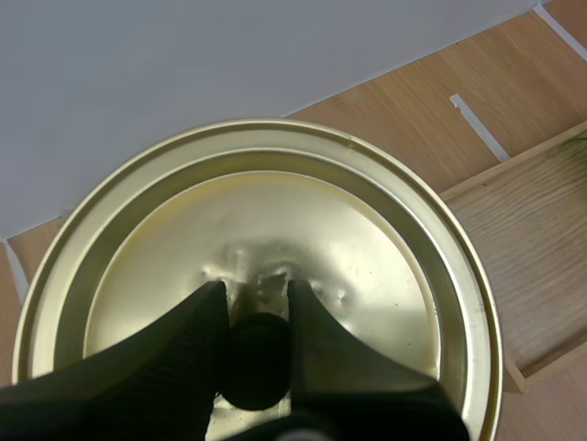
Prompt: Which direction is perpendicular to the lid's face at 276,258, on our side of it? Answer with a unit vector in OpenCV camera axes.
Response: [0.00, -0.17, -0.99]

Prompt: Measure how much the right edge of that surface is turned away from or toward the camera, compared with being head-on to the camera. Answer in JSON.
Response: {"direction": "toward", "degrees": 3}

